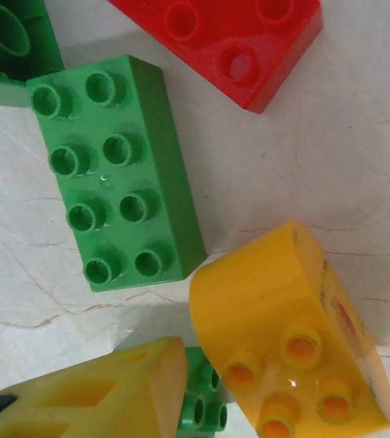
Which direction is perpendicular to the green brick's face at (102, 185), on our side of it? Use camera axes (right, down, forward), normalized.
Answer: x=-0.36, y=0.22, z=-0.91
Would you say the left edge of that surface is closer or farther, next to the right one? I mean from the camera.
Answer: farther
